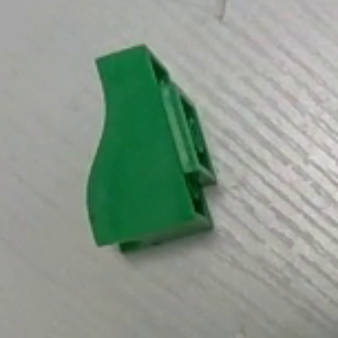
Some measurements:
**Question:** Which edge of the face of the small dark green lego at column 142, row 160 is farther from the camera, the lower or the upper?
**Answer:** Upper

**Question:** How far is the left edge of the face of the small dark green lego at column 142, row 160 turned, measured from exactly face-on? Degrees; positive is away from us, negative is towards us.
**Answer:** 18

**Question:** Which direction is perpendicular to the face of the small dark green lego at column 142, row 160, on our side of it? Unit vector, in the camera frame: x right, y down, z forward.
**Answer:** (-0.28, -0.14, -0.95)

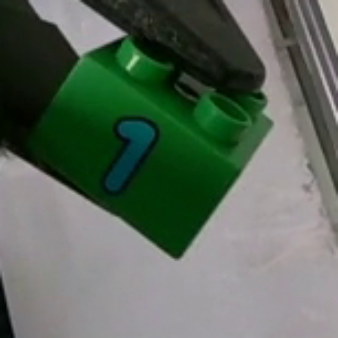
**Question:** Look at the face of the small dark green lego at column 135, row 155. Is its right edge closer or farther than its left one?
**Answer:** Closer

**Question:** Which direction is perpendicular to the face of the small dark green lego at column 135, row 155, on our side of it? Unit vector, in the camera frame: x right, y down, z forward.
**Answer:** (-0.26, 0.26, -0.93)

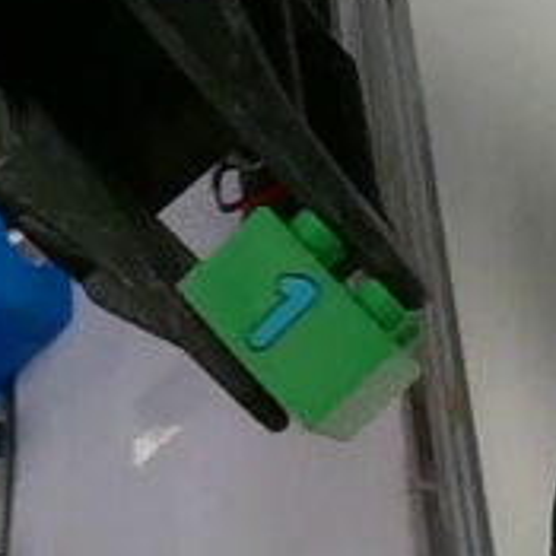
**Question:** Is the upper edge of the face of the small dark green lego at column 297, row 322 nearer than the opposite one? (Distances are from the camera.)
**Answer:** No

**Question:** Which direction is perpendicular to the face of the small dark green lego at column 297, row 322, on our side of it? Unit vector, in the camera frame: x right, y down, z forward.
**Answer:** (-0.24, -0.24, -0.94)

